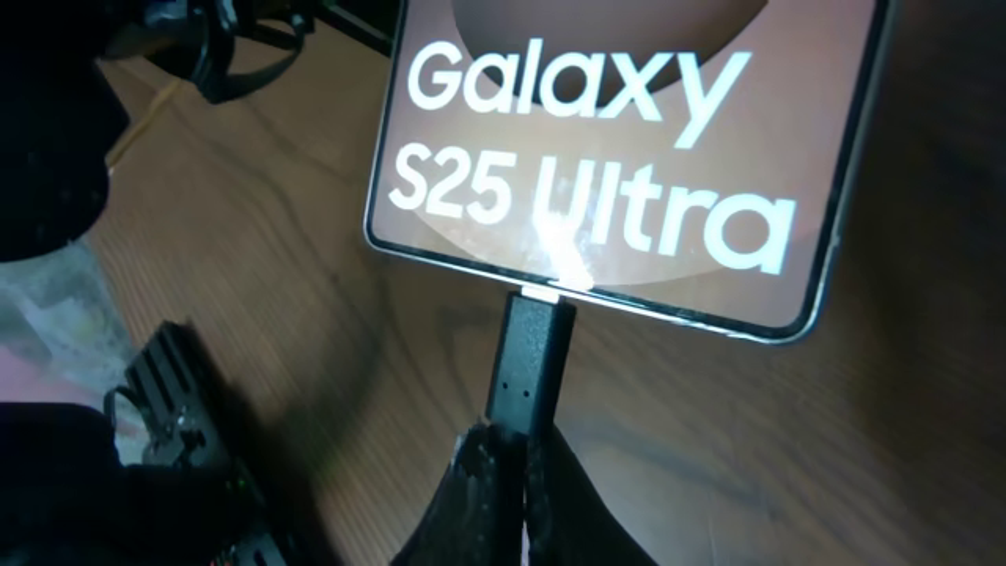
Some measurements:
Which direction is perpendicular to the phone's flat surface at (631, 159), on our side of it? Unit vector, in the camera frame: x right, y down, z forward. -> [-0.38, 0.00, -0.92]
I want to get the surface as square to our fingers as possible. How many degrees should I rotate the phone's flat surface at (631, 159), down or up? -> turn it down by 25°
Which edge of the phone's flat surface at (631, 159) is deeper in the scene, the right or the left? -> the left edge
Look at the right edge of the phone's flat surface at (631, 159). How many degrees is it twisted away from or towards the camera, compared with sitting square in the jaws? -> towards the camera by 23°
